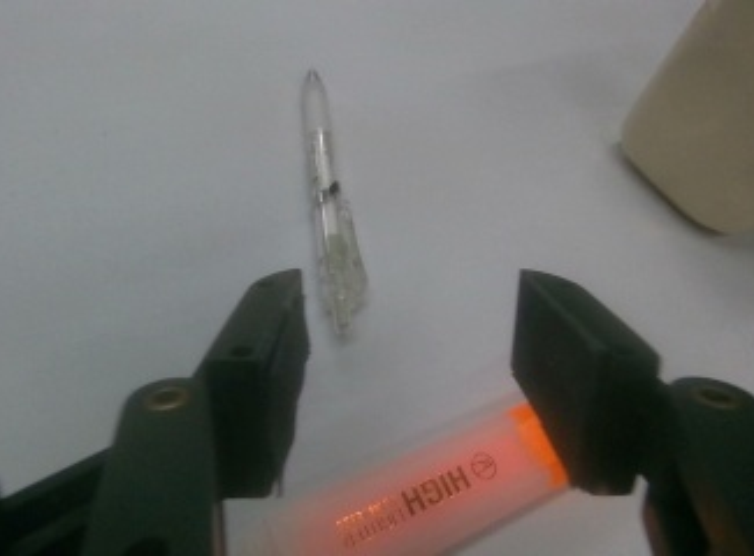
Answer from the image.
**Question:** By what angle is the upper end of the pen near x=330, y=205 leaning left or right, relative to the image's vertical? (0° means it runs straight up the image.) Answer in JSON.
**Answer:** {"direction": "left", "degrees": 9}

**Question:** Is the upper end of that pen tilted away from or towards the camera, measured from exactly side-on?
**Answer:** away

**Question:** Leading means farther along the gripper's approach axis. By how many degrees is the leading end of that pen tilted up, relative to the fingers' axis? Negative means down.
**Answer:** 37

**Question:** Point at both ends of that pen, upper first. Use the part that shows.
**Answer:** x=309, y=71 and x=350, y=331

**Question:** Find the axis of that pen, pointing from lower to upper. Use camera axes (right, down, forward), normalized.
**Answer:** (-0.17, -0.81, 0.56)

